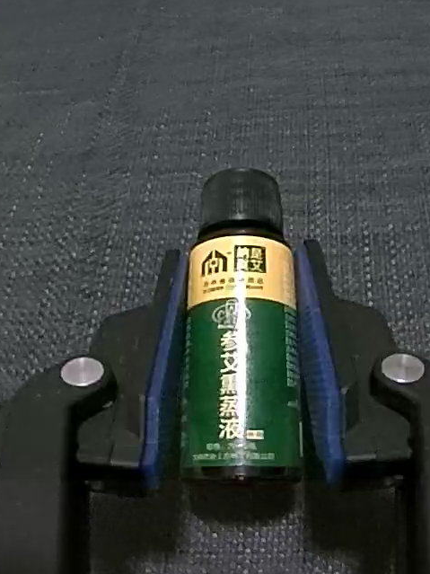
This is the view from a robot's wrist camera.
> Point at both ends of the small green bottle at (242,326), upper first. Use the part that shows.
(241,170) and (242,480)
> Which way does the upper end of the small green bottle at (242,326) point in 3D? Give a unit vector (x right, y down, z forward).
x=0.02, y=-0.93, z=0.37
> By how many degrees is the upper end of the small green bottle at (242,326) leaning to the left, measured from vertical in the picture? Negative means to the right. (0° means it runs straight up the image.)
0
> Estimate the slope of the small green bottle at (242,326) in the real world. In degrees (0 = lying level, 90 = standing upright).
7 degrees
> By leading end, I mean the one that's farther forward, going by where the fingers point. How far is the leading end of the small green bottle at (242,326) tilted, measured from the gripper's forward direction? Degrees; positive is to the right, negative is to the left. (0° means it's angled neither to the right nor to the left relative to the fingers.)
0
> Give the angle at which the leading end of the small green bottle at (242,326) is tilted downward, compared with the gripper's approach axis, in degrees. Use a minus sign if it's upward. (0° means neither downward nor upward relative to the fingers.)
-36
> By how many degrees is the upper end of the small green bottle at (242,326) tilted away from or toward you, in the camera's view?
Away from me by 19 degrees
